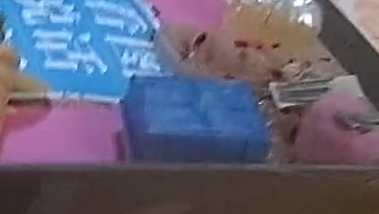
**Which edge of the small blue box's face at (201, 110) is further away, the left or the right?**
right

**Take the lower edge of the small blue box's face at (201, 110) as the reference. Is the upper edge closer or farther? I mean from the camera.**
farther

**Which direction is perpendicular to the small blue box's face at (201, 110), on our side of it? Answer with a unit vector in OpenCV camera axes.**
[0.23, -0.75, -0.62]

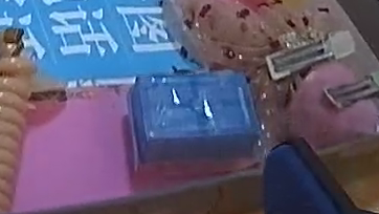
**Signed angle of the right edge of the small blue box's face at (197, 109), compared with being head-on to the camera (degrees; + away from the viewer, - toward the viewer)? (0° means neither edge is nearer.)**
13

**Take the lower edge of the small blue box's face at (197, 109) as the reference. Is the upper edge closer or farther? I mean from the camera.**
farther

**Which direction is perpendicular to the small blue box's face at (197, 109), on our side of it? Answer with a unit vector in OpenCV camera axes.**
[0.18, -0.58, -0.80]

